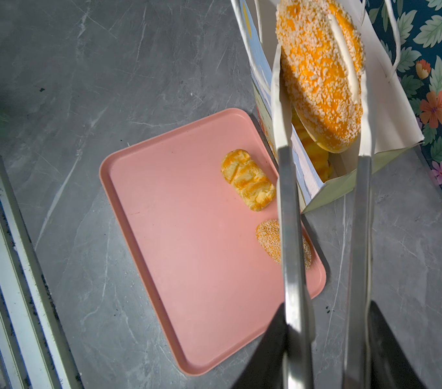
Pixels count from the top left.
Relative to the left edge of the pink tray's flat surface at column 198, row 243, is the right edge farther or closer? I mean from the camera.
closer

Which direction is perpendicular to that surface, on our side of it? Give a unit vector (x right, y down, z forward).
x=-0.24, y=-0.18, z=-0.95

